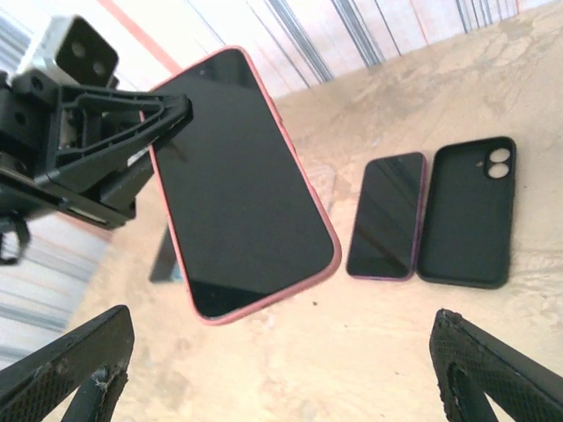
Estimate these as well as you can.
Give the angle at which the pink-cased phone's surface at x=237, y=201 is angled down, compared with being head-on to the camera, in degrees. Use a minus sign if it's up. -22
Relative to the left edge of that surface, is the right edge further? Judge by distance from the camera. No.
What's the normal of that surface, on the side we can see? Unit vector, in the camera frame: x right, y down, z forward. (-0.28, -0.33, -0.90)
